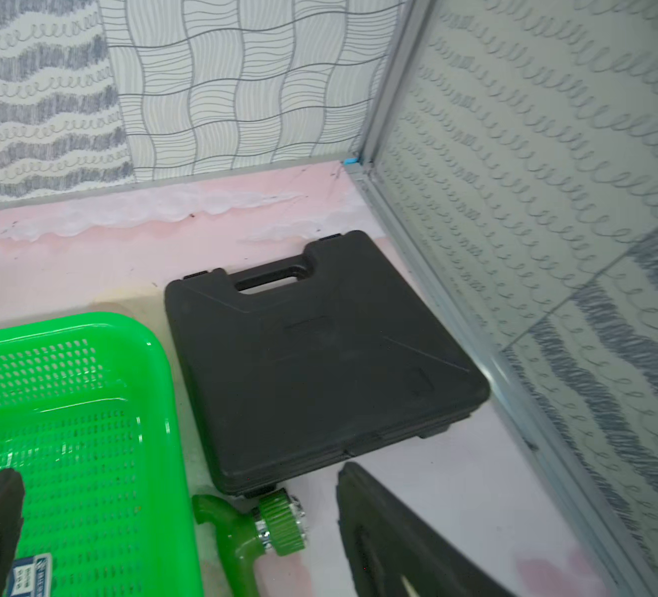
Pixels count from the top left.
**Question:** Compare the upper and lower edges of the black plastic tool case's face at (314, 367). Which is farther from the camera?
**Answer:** the upper edge

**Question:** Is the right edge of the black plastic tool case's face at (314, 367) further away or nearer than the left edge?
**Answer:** further away

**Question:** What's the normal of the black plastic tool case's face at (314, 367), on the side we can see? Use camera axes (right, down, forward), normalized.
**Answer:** [0.26, -0.59, -0.77]

